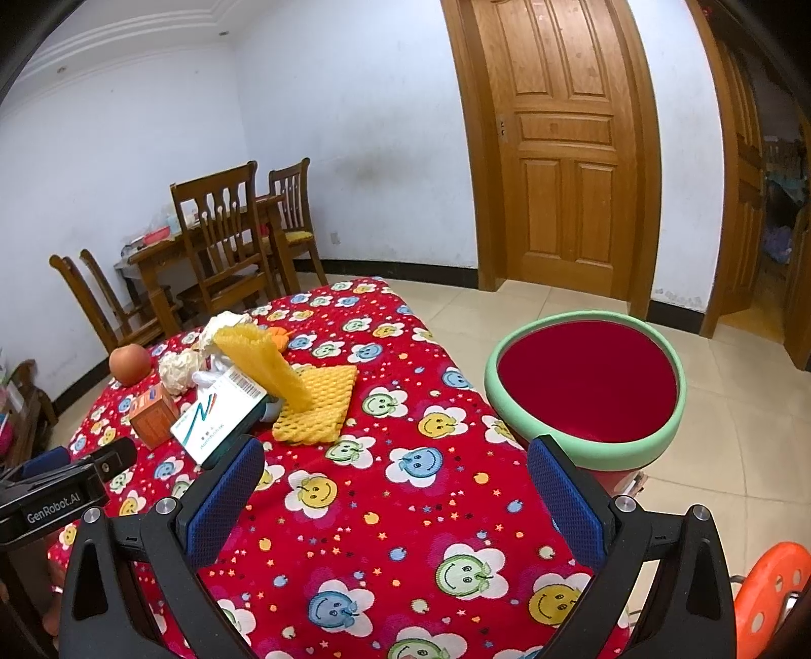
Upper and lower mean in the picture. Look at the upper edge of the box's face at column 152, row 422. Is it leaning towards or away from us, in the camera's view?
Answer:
Towards us.
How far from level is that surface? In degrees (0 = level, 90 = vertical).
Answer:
87°.
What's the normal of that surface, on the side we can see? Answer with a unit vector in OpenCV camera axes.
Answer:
[0.69, 0.21, -0.69]
